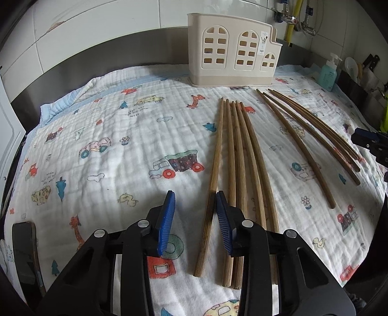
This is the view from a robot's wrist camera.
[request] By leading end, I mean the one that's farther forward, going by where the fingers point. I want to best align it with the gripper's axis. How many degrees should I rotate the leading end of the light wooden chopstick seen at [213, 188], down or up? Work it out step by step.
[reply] Ends: upper [222, 98]; lower [198, 277]
Axis, lower to upper (right, down, forward): x=0.18, y=-0.78, z=0.59
Fingers: x=0.00, y=-0.27, z=0.96
Result: Turn it 37° down
